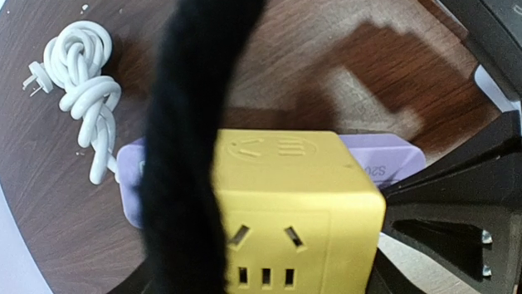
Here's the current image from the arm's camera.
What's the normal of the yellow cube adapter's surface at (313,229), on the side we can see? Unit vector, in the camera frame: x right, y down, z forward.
[-0.04, 0.23, -0.97]
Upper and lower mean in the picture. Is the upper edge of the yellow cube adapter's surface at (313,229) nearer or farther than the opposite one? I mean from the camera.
nearer
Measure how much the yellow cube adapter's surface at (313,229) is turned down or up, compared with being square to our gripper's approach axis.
20 degrees up
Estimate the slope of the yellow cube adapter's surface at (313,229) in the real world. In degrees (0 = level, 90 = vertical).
14 degrees
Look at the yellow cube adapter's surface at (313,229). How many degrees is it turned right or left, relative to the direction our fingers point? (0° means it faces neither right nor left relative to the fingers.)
1 degree left
